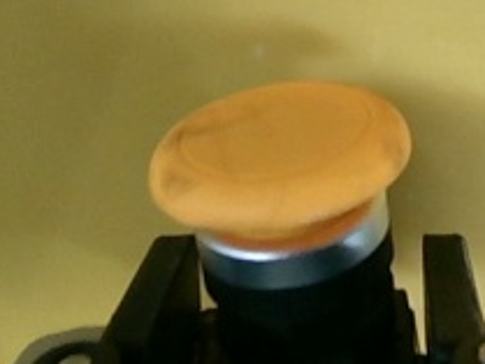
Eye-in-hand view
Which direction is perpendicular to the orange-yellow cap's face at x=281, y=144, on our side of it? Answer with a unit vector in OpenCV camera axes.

(-0.14, -0.81, -0.56)

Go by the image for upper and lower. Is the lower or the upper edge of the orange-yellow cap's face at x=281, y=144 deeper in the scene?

Upper.

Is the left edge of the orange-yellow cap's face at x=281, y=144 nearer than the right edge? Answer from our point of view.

No.

